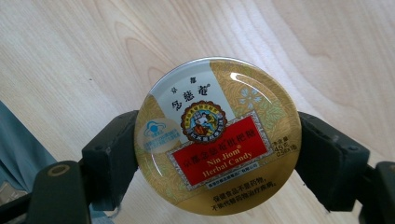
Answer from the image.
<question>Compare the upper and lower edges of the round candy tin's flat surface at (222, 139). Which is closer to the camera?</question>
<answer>Upper.</answer>
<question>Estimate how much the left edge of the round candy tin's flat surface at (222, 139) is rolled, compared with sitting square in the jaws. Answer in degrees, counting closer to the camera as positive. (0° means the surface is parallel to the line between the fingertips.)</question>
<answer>0</answer>
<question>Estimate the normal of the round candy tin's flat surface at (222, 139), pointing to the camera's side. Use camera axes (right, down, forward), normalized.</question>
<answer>(0.00, 0.21, -0.98)</answer>
